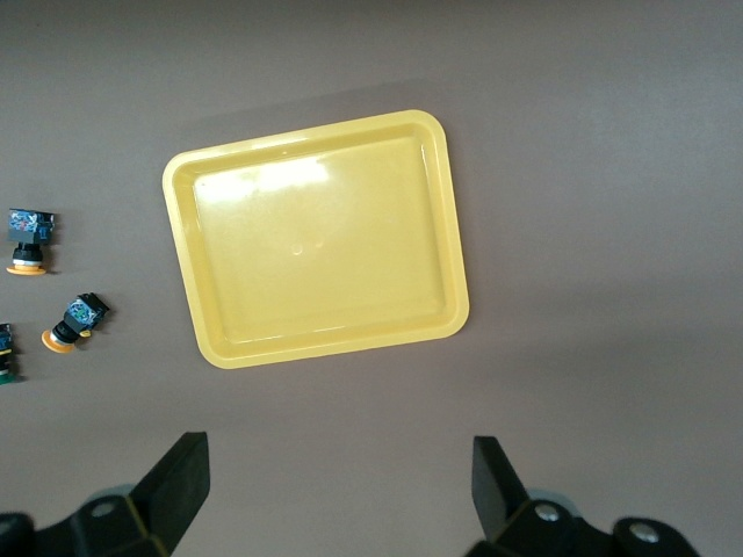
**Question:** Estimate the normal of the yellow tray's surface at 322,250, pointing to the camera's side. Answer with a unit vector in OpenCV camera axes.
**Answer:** x=-0.06, y=0.14, z=-0.99

